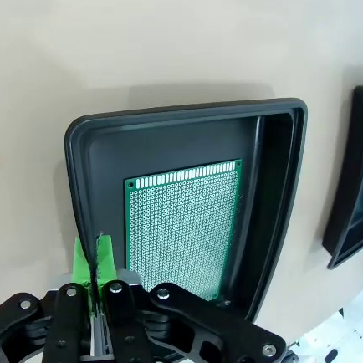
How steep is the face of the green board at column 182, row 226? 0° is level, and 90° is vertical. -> 2°.
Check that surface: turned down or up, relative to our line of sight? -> Down.
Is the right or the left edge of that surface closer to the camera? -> Left.
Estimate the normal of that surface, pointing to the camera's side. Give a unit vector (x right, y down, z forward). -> x=0.47, y=0.39, z=-0.79
